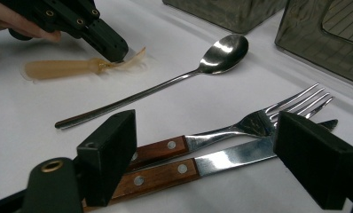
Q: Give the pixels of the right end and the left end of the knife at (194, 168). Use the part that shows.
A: (277, 144) and (108, 192)
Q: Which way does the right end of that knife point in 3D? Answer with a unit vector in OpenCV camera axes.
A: x=0.97, y=-0.22, z=0.12
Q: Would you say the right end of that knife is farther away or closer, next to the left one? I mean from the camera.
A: farther away
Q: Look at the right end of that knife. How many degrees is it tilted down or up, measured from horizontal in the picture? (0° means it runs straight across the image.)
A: 16° up
